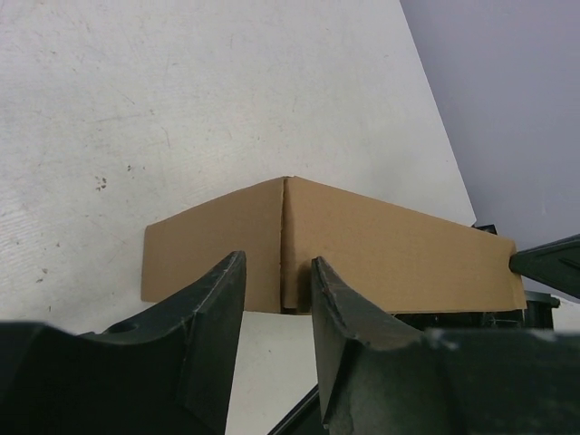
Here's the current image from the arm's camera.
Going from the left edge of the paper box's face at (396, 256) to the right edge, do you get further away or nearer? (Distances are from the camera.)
Further away.
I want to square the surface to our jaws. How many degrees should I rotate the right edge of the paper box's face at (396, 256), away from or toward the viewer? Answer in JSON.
{"turn": "toward", "degrees": 41}
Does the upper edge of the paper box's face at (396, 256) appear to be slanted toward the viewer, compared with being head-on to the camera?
No.
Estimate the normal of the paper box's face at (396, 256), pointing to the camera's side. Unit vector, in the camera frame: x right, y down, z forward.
x=0.65, y=-0.19, z=-0.74
